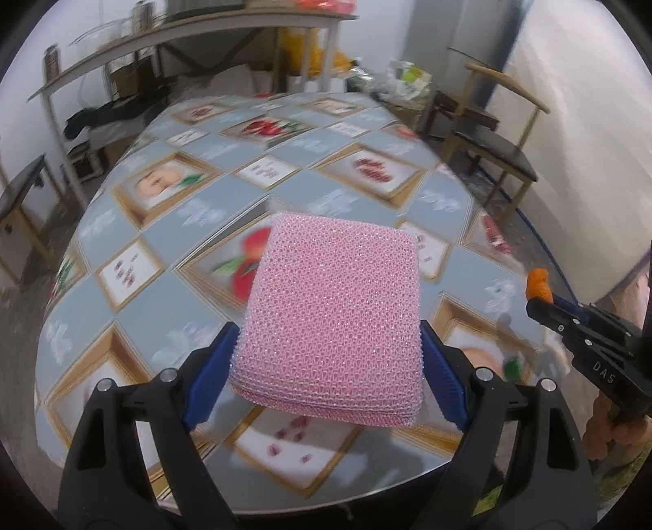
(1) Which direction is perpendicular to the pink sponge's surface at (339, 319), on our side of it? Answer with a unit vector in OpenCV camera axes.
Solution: (0.04, -0.50, -0.87)
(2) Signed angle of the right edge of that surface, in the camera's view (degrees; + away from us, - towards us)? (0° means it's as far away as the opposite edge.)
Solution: 5
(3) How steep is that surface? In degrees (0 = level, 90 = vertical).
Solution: 8 degrees.
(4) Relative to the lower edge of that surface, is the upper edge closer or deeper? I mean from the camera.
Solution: Deeper.
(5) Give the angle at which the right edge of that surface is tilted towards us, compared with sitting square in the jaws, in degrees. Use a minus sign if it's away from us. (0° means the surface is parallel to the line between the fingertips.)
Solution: -2
